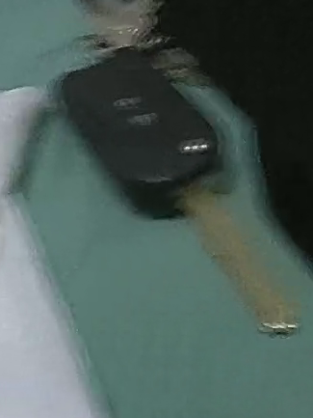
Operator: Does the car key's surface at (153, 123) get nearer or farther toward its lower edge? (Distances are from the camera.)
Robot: nearer
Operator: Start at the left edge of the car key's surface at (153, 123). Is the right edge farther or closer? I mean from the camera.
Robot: closer
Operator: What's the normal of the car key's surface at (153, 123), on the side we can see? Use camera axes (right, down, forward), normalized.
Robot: x=-0.14, y=-0.65, z=-0.75
